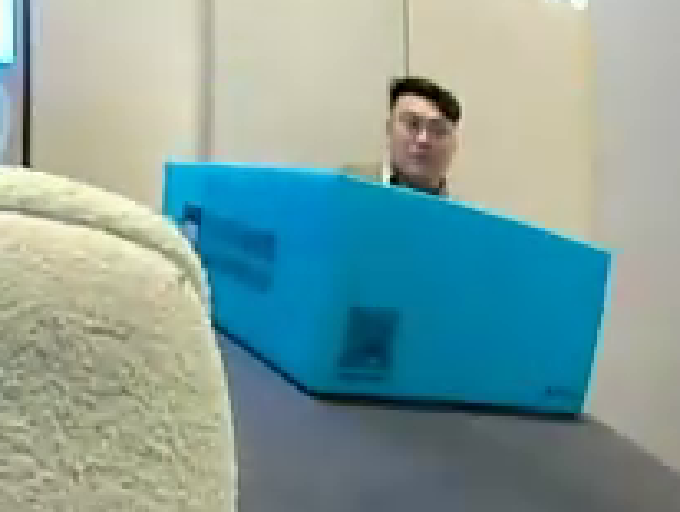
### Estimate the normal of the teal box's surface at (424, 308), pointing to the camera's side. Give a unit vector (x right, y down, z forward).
(0.51, 0.15, -0.85)

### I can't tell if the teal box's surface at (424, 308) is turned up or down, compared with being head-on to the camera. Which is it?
Down

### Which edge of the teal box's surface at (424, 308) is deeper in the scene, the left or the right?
The right edge

